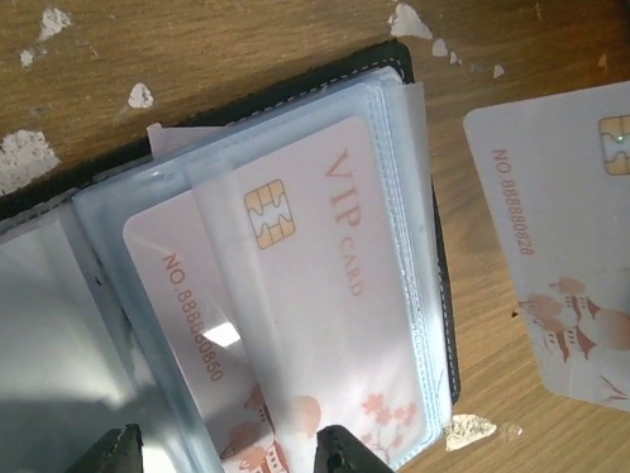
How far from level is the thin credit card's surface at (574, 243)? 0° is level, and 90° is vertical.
79 degrees

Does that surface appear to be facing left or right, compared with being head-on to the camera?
Left

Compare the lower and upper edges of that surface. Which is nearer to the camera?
Upper

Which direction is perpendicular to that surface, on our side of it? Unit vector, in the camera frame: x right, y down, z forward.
(-0.56, 0.61, -0.56)

